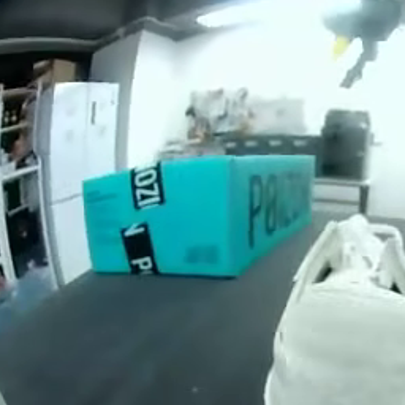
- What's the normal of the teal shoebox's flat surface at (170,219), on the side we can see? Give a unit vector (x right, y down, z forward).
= x=-0.51, y=0.15, z=-0.85
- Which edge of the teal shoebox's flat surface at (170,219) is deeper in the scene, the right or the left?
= left
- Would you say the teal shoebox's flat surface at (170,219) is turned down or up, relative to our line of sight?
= down
